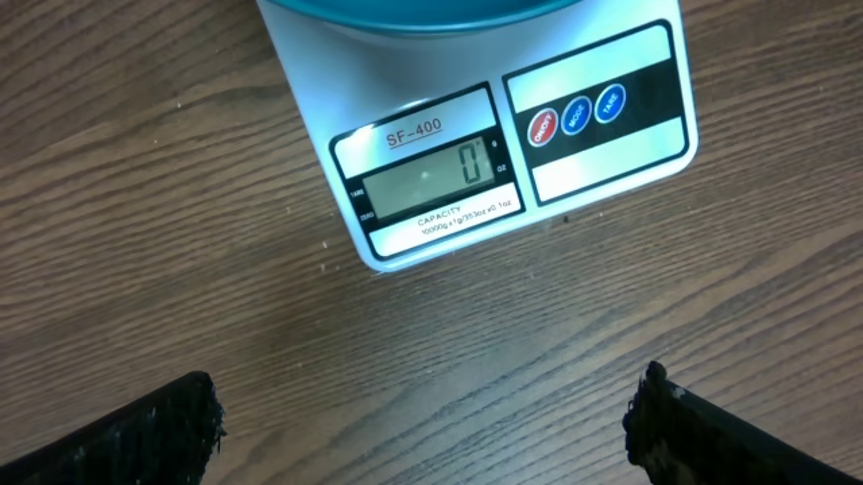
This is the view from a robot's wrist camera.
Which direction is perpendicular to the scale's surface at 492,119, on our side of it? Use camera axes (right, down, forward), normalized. (0.06, 0.29, -0.95)
